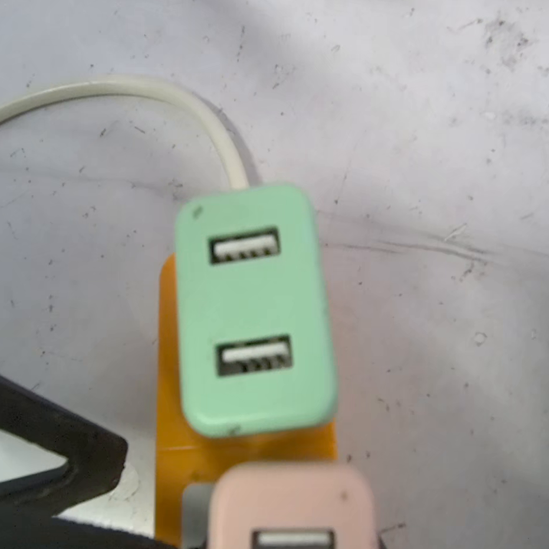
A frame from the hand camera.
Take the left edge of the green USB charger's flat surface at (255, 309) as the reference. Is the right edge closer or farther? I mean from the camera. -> Closer
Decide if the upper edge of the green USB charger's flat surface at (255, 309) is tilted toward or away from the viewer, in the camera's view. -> Away
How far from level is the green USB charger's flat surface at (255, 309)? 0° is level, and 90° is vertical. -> 1 deg
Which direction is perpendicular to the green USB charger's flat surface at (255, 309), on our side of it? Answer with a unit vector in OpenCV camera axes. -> x=-0.14, y=-0.32, z=-0.94
